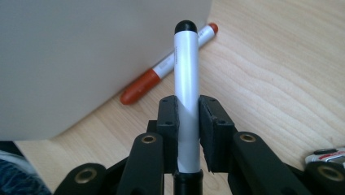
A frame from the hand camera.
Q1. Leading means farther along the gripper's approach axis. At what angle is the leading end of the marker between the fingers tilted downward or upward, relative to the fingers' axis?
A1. 66 degrees up

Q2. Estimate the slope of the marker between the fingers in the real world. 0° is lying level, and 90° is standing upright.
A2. 9 degrees

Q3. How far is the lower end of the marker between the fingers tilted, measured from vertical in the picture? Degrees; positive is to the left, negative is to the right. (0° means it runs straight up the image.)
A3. -1

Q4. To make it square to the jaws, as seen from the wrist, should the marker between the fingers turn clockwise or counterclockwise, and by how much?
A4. turn it 1 degree CW

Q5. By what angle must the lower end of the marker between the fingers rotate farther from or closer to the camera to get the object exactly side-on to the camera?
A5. turn it 8 degrees farther from the camera

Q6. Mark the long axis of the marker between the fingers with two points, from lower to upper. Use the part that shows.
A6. (189, 172) and (185, 20)

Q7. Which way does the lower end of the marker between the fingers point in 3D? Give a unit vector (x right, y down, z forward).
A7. [0.01, 0.99, -0.11]

